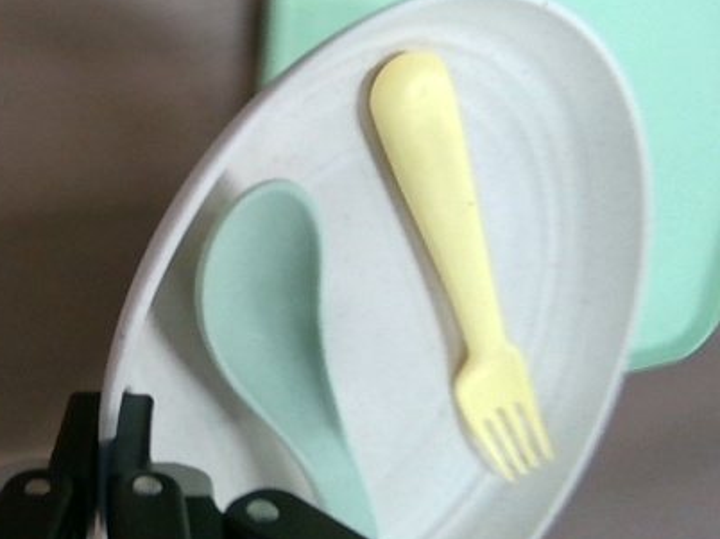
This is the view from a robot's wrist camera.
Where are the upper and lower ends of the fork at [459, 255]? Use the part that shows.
[398, 54] and [525, 479]
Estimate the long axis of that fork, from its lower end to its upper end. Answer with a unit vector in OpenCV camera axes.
(-0.27, -0.77, -0.58)
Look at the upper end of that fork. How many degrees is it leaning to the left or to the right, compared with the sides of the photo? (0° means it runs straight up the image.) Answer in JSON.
{"direction": "left", "degrees": 17}
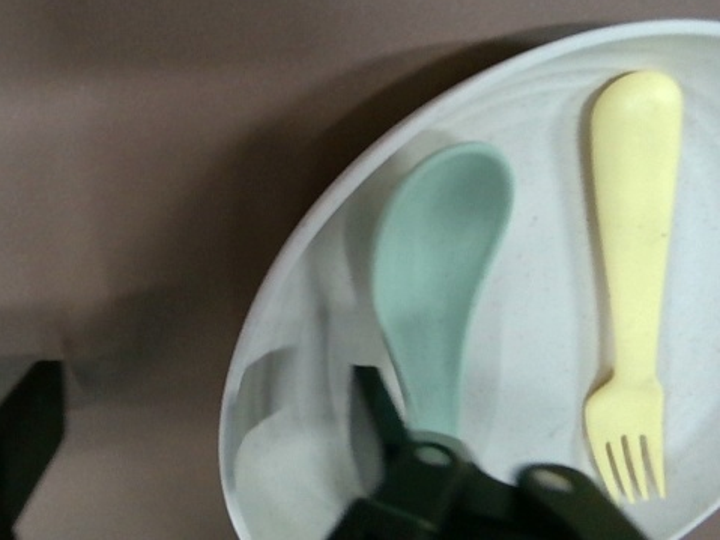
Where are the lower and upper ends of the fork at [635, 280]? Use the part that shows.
[631, 505] and [640, 71]
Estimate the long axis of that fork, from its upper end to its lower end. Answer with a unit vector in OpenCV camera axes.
(0.17, 0.79, 0.58)
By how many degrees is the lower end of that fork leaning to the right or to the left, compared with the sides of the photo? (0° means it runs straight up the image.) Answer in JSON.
{"direction": "left", "degrees": 1}
